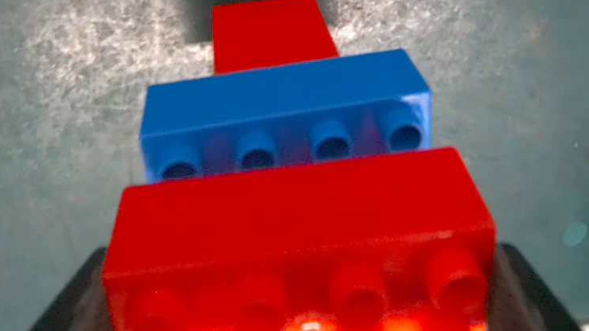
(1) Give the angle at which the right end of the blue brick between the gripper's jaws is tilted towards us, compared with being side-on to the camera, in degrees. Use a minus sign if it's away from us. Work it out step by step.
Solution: Ends: right (431,91); left (140,140)
Axis, left to right (right, down, forward): x=0.98, y=-0.16, z=0.08
Result: -5
